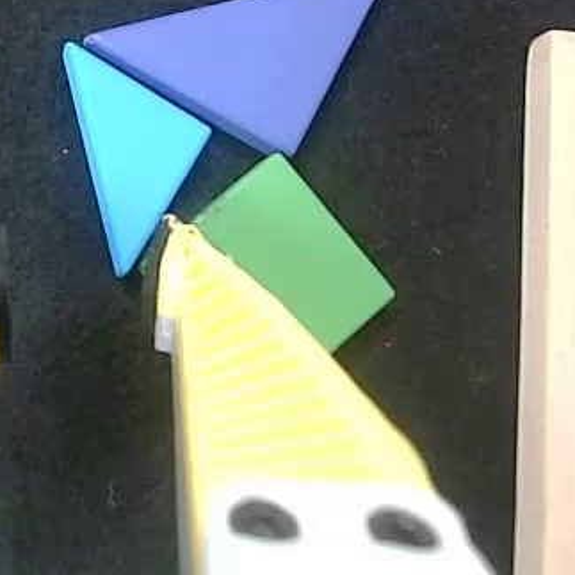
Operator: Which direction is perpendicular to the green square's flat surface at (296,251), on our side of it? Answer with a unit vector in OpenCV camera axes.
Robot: x=0.31, y=-0.02, z=-0.95
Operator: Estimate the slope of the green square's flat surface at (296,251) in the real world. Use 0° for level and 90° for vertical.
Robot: 2°
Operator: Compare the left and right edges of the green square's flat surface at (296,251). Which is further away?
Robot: the right edge
